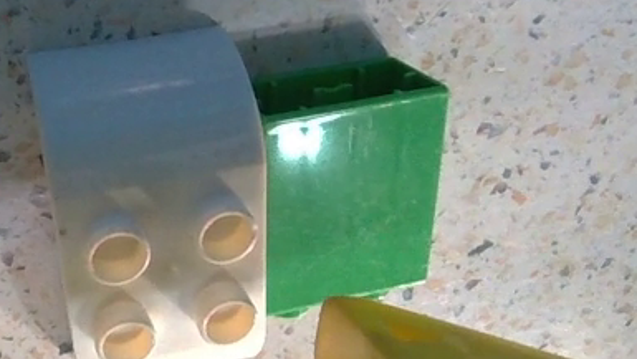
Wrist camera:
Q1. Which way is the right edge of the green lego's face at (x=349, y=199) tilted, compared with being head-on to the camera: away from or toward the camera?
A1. Away

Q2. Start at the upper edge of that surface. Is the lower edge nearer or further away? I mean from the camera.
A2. Further away

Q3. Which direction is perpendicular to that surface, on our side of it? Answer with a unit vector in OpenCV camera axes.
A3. x=0.45, y=0.47, z=-0.76

